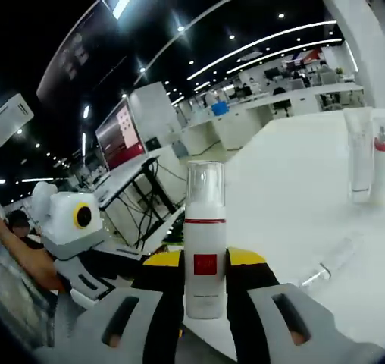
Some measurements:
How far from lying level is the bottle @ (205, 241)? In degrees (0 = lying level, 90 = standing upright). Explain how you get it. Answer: Ends: upper (205, 161); lower (205, 319)
Axis, lower to upper (right, down, forward): (0.01, -0.99, 0.17)
Up: (-0.44, -0.82, -0.37)
Result: 48 deg.
